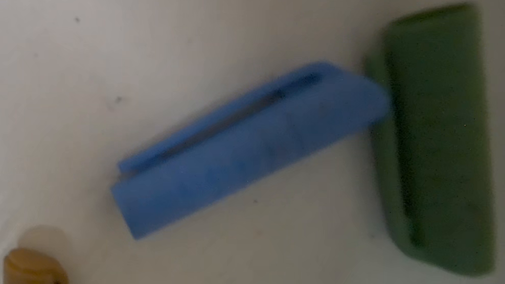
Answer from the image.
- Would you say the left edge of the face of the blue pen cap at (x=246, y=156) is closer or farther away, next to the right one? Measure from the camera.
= Closer.
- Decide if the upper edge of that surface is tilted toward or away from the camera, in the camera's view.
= Toward the camera.
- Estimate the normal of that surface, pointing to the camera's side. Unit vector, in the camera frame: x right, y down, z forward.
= x=0.46, y=0.19, z=-0.87
